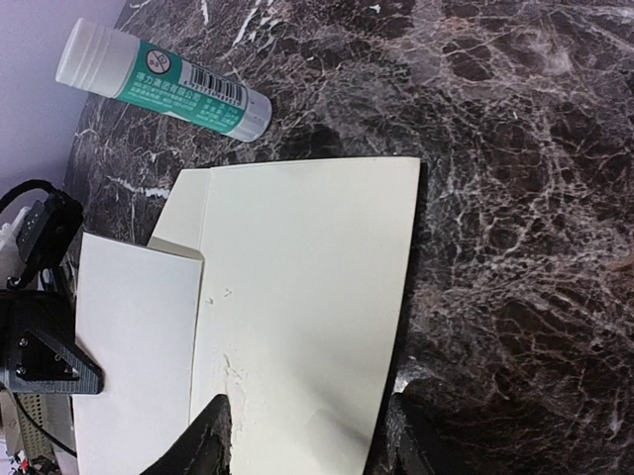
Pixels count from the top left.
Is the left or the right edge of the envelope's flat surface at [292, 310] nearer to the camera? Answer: right
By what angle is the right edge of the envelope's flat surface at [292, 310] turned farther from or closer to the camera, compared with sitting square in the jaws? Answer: 38 degrees closer
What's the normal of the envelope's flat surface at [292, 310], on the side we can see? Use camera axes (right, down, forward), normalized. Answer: (-0.60, -0.11, -0.79)
